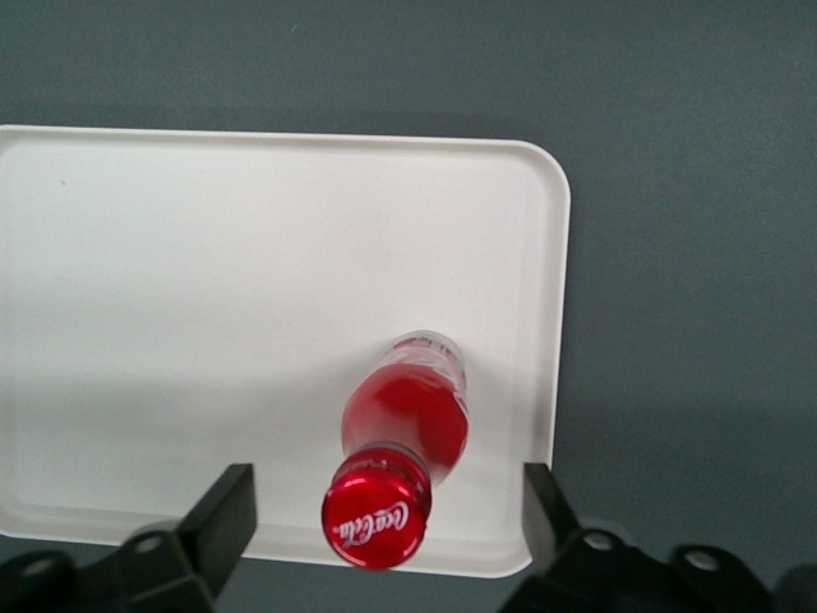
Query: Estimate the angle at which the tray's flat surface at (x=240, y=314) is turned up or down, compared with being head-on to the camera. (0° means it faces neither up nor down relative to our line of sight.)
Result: 6 degrees down
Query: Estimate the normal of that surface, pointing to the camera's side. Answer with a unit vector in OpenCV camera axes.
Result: (-0.06, 0.08, -1.00)
